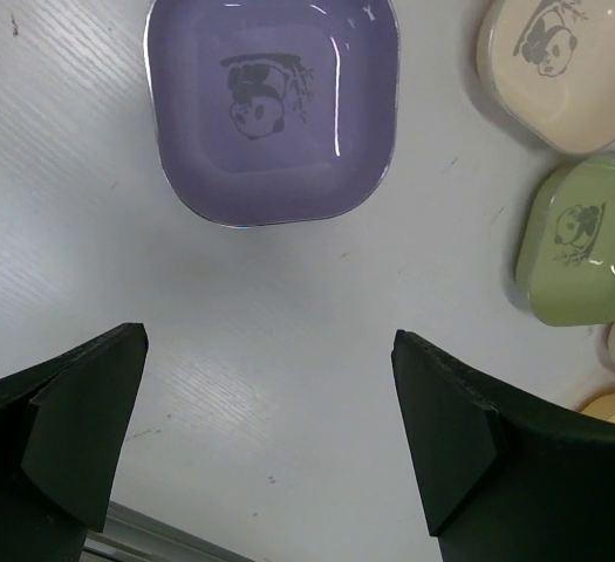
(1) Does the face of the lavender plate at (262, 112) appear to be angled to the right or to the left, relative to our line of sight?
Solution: right
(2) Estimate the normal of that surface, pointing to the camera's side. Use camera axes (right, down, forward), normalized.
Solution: [0.31, 0.35, -0.88]
